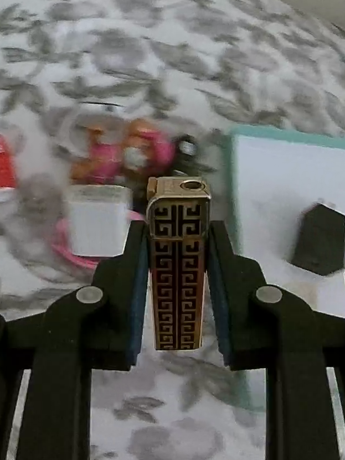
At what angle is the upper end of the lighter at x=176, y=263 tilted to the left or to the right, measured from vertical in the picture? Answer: 0°
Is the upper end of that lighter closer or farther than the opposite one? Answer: closer
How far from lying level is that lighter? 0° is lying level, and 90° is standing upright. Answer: 40°
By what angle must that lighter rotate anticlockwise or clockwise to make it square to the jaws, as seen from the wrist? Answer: turn it 1° clockwise
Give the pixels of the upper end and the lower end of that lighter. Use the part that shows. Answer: x=176, y=176 and x=177, y=350
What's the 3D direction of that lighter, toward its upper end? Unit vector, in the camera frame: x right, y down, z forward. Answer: x=-0.01, y=-0.91, z=-0.42
